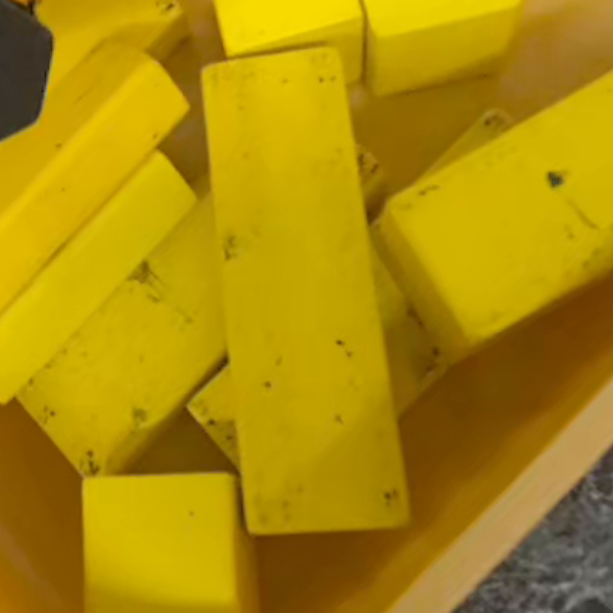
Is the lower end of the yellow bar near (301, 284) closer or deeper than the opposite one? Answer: Closer
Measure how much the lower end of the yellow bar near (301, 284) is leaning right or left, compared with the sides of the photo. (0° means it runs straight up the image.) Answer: 8 degrees right
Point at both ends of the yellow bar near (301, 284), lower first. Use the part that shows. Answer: (334, 531) and (271, 52)
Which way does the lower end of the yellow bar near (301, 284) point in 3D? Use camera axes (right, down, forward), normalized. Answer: [0.12, 0.97, -0.20]
